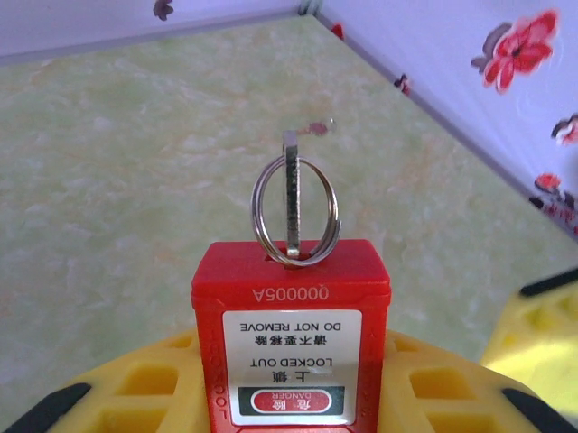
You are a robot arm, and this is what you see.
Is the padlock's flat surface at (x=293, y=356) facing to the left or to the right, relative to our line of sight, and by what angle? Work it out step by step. Normal (right, down, forward): [0.00, 0.30, -0.95]
Result: 1° right
